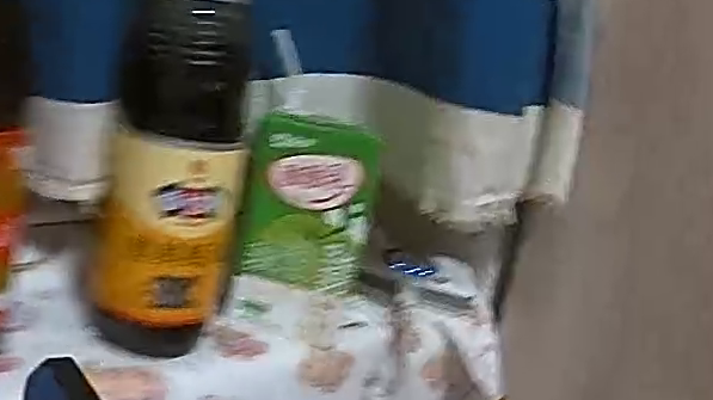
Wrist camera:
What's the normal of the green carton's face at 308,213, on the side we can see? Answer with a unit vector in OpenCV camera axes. [0.06, 0.23, -0.97]
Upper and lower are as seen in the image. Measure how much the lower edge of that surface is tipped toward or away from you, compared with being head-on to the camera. Away by 14°
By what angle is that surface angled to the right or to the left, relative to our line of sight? 0°
